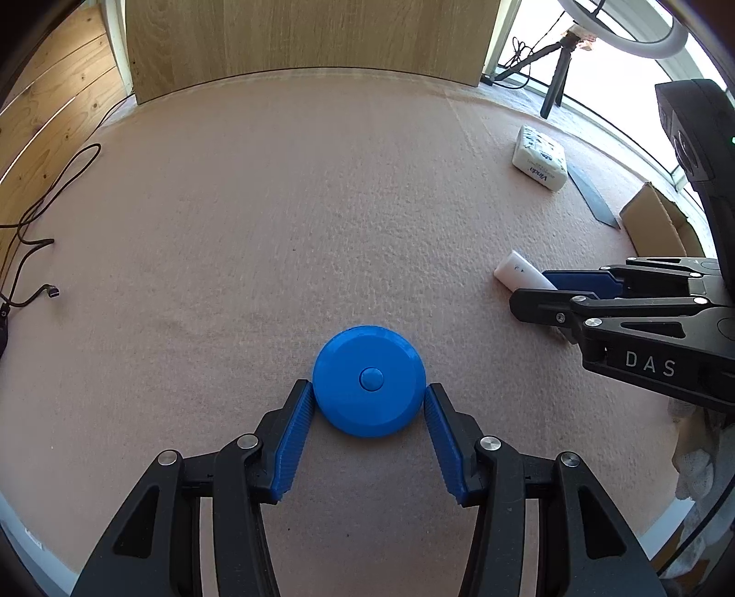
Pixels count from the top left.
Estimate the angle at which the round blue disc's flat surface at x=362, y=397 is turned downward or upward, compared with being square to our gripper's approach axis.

36° up

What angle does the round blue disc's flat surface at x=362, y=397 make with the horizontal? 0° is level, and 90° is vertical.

2°

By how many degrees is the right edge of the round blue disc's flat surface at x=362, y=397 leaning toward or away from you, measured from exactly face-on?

4° away

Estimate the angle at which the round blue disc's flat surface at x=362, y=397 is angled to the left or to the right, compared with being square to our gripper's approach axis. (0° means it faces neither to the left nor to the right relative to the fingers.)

5° right

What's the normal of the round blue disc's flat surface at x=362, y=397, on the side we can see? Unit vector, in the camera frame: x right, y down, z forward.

x=0.09, y=-0.40, z=-0.91

